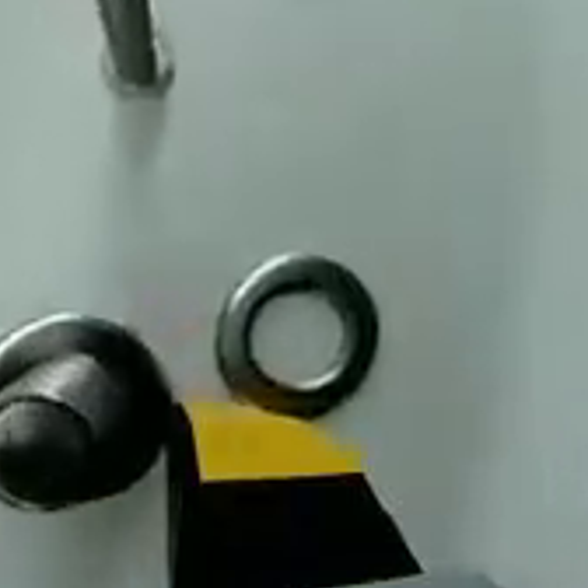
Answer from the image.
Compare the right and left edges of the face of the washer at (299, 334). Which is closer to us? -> Left
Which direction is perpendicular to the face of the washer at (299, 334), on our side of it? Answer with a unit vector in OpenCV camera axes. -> [0.15, -0.01, -0.99]
